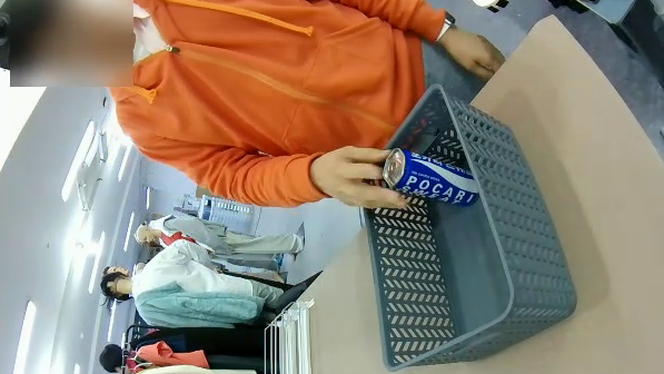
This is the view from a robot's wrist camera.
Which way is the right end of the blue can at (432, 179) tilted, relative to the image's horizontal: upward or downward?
Down.

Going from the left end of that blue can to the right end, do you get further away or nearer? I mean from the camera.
Further away.

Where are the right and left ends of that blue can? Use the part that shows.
(478, 194) and (384, 165)

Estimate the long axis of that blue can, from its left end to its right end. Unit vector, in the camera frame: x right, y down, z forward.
x=0.91, y=0.21, z=0.36

